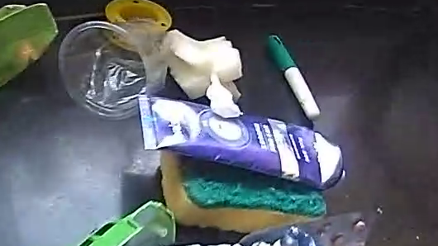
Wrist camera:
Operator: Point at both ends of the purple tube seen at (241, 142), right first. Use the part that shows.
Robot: (344, 168) and (135, 119)
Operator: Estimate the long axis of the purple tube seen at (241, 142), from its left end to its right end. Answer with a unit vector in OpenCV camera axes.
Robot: x=0.91, y=0.19, z=0.37
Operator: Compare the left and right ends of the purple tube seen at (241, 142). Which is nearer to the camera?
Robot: Left
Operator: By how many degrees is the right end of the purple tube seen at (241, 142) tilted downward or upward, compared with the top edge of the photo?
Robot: Down by 13 deg
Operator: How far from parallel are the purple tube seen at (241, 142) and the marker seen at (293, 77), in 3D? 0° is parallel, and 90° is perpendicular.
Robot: 81 deg
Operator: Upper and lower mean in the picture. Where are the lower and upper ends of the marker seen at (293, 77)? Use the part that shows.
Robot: (316, 119) and (269, 37)
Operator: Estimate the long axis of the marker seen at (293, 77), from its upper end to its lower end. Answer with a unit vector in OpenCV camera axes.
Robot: x=0.28, y=0.71, z=-0.65
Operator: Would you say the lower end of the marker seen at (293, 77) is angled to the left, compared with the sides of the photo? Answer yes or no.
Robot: No
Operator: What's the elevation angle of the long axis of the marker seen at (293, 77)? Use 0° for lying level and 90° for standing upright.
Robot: 0 deg
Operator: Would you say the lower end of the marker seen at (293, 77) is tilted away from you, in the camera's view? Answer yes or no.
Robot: No
